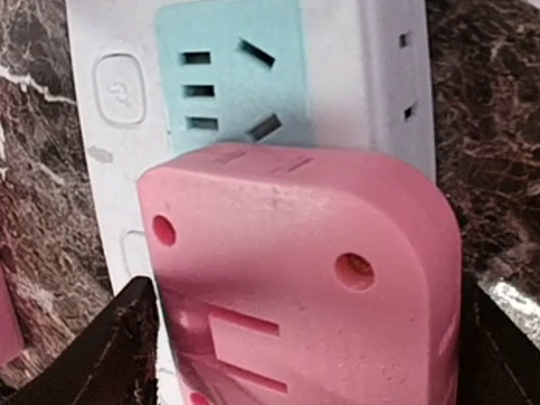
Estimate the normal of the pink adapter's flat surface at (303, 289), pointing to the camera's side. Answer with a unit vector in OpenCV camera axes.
[-0.55, 0.36, -0.75]
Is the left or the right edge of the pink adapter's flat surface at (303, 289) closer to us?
Right
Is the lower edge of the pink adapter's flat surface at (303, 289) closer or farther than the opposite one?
Farther
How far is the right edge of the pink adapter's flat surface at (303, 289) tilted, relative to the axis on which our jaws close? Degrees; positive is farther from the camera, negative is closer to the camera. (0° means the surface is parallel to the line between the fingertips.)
-30
